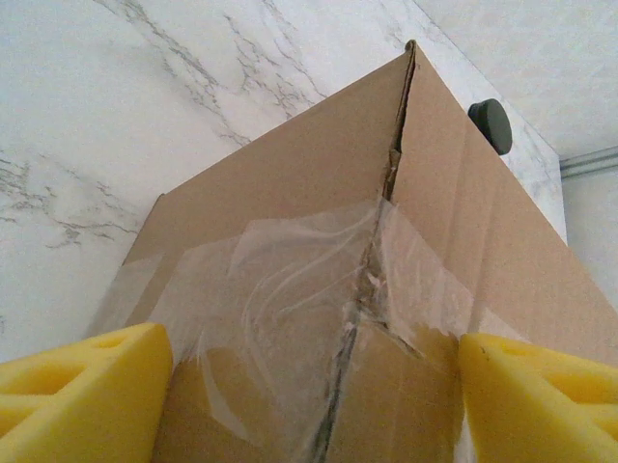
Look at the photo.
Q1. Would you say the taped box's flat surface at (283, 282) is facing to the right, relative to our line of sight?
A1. No.

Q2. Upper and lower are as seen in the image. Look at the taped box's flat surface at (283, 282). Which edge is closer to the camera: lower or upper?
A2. Lower.

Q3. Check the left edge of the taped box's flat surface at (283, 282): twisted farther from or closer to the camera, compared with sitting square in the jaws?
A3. Farther.

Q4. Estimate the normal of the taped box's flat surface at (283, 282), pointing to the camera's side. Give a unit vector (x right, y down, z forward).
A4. [-0.67, -0.48, -0.56]

